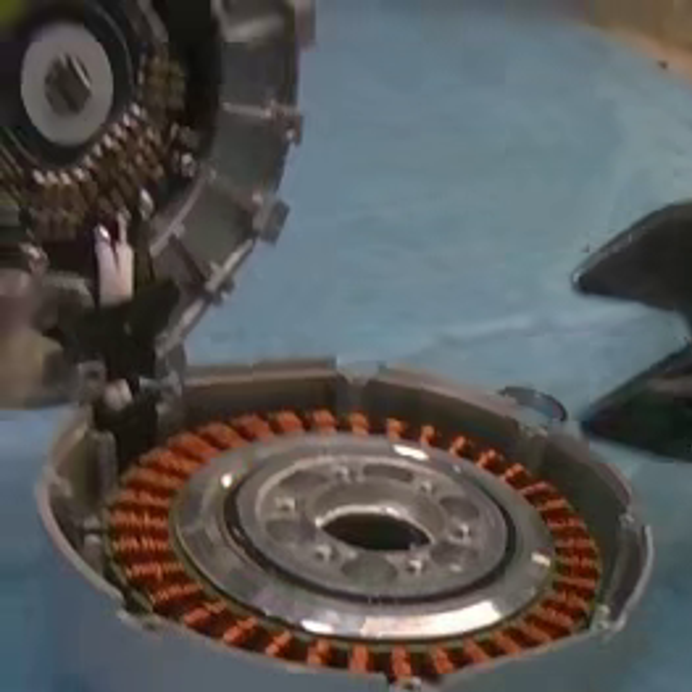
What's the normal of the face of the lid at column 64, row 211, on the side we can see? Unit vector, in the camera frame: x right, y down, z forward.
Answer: (0.73, 0.30, -0.62)
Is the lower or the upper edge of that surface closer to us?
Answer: upper
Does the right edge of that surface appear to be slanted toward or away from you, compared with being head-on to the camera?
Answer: away
